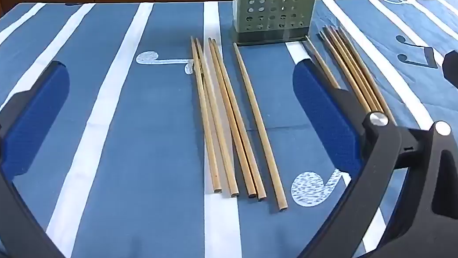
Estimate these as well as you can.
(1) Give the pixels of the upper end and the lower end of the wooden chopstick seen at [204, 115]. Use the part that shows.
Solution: [192, 37] and [216, 192]
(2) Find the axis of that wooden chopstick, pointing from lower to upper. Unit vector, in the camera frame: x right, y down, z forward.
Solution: [-0.19, -0.78, 0.60]
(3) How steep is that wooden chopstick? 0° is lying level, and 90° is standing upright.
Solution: 0 deg
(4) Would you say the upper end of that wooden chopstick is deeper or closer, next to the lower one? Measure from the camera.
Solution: deeper
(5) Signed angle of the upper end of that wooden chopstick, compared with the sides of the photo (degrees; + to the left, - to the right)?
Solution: 9
